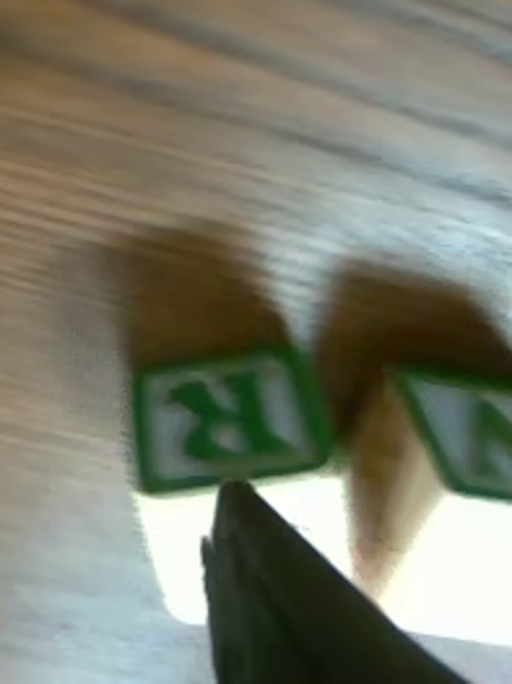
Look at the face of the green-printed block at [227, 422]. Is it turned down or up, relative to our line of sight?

up

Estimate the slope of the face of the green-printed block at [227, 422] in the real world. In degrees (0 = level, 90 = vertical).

84°

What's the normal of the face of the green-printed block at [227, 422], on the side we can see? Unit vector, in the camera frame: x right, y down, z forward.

[-0.12, -0.69, -0.72]

